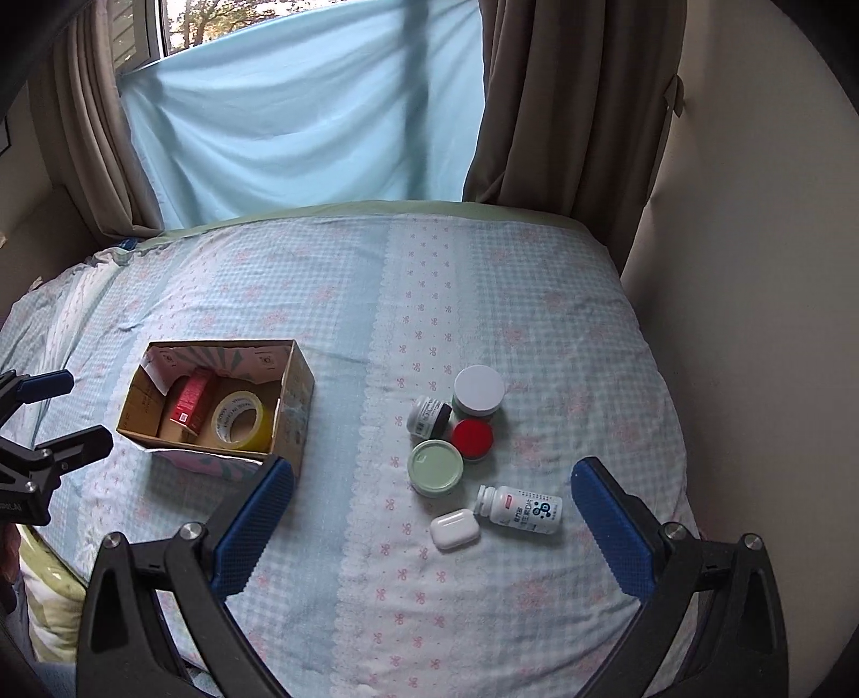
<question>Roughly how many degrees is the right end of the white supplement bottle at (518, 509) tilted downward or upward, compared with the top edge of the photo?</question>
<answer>14 degrees downward</answer>
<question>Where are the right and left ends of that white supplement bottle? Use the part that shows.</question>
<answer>(560, 519) and (476, 498)</answer>
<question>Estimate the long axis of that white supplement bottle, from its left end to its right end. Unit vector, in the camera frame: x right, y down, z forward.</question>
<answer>x=0.92, y=0.19, z=-0.33</answer>
